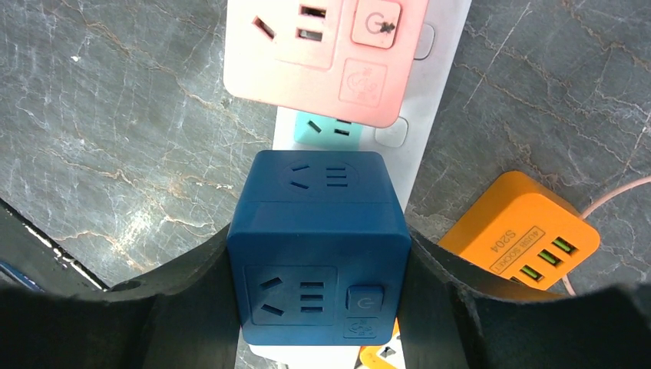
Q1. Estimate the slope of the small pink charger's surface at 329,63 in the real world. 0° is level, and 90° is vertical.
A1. 3 deg

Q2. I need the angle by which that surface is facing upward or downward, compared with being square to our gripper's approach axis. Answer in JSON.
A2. {"direction": "up", "degrees": 27}

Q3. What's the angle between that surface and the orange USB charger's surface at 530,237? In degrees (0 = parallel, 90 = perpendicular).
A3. 4 deg

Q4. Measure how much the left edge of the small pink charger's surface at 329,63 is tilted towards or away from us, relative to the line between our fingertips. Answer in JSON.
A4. {"direction": "away", "degrees": 9}

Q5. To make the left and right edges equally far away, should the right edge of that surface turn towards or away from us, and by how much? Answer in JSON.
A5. {"turn": "away", "degrees": 8}

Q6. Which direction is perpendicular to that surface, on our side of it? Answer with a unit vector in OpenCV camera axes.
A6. (-0.15, 0.40, -0.91)

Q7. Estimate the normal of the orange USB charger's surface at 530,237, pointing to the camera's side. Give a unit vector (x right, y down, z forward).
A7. (-0.20, 0.37, -0.91)

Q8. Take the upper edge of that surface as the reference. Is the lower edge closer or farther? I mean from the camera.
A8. Farther

